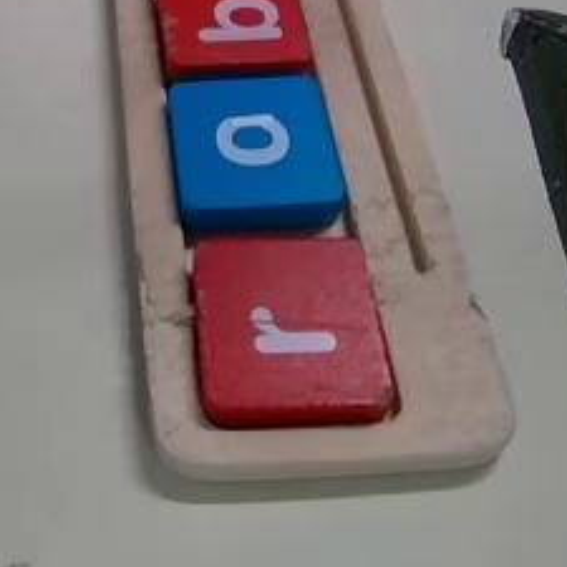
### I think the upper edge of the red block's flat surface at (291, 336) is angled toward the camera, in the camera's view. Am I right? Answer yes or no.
No.

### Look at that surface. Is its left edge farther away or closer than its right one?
Closer.

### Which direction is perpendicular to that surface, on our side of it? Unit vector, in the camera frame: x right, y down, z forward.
x=0.13, y=-0.47, z=-0.87

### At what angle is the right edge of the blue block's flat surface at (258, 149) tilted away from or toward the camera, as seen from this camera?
Away from the camera by 7 deg.

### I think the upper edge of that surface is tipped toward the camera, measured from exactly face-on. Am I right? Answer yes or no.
No.

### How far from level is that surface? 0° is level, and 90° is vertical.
1 deg.

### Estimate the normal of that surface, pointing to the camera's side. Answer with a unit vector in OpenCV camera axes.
x=0.12, y=-0.49, z=-0.86

